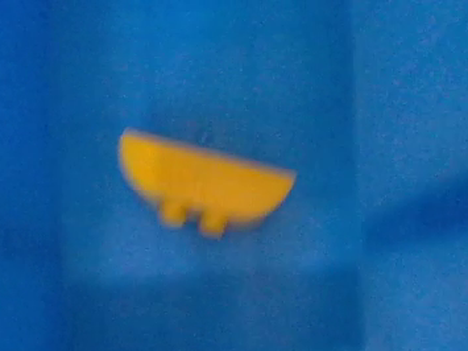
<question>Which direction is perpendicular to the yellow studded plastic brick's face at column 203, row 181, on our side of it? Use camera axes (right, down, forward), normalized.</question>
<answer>[0.07, -0.20, -0.98]</answer>
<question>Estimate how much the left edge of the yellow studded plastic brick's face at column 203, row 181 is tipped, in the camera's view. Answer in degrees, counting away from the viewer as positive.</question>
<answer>-1</answer>
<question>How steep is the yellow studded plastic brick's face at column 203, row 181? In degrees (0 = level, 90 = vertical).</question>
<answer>0°</answer>
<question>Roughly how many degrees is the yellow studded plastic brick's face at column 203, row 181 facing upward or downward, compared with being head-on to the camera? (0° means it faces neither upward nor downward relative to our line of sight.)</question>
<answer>11° upward</answer>
